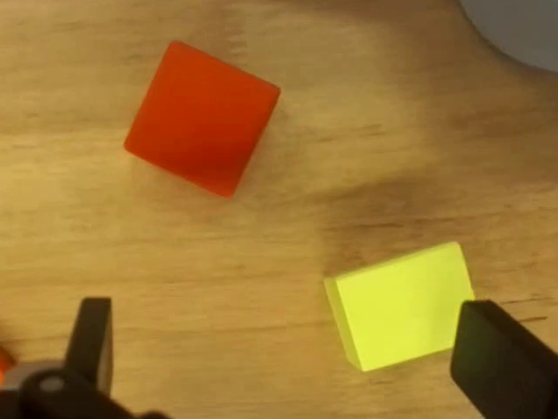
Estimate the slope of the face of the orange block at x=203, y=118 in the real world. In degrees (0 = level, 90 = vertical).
1 degree
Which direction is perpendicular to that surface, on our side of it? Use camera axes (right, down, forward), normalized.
(0.09, 0.08, -0.99)
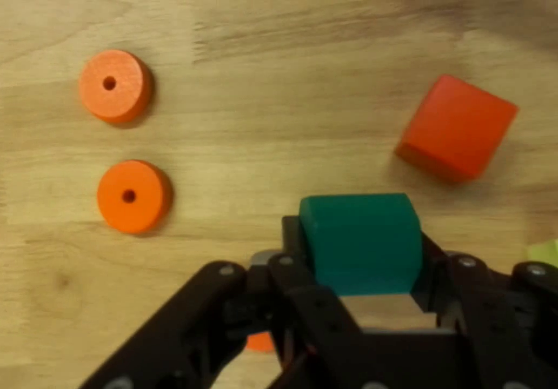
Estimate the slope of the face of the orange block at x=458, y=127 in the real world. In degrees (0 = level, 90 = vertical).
1 degree
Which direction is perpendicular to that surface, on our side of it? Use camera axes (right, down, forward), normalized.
(-0.16, -0.01, -0.99)
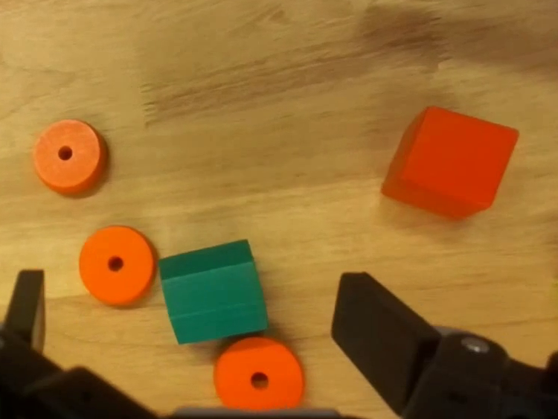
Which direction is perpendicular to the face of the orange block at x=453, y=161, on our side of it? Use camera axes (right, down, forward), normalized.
(0.06, -0.16, -0.99)
